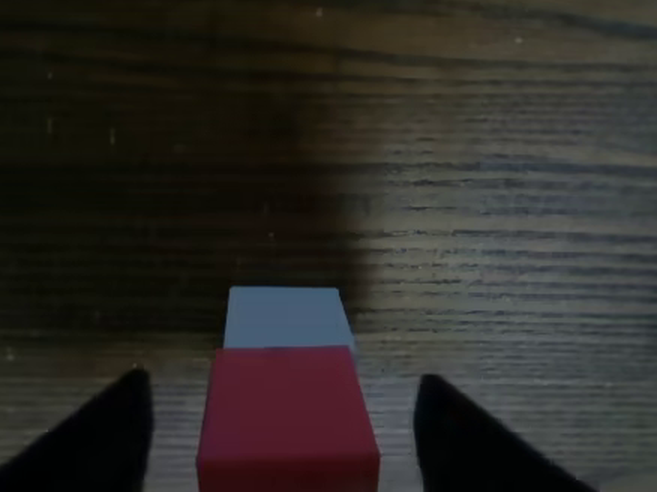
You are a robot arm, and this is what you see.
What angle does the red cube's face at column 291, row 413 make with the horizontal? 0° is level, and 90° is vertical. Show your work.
Normal (right, down, forward): (0.04, -0.90, -0.42)
Up: (0.14, 0.37, -0.92)
Result: 87 deg
